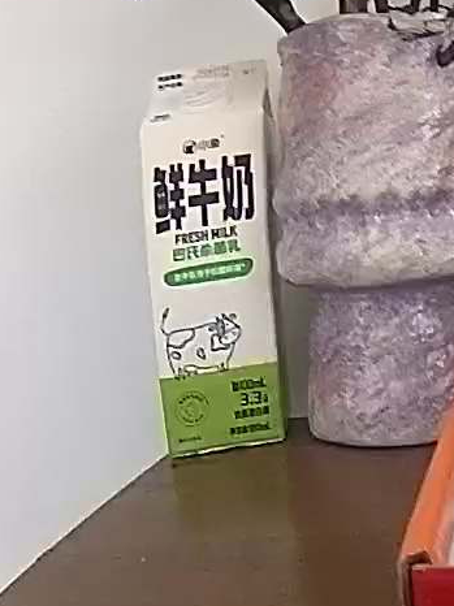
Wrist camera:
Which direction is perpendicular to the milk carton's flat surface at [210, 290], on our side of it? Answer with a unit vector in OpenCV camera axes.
[-0.14, 0.10, -0.99]
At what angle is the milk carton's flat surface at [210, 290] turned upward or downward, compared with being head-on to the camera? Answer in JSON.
{"direction": "down", "degrees": 5}
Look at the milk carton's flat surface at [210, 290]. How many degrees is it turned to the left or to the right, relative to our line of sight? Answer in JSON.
{"direction": "left", "degrees": 9}
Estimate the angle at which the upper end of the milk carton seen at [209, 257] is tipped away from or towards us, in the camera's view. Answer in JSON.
{"direction": "towards", "degrees": 2}
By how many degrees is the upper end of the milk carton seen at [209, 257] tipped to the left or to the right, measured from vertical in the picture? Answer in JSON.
{"direction": "left", "degrees": 4}
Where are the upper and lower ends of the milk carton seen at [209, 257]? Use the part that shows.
[202, 67] and [227, 448]
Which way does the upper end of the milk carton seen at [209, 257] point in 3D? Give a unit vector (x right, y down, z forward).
[-0.12, -0.99, -0.08]
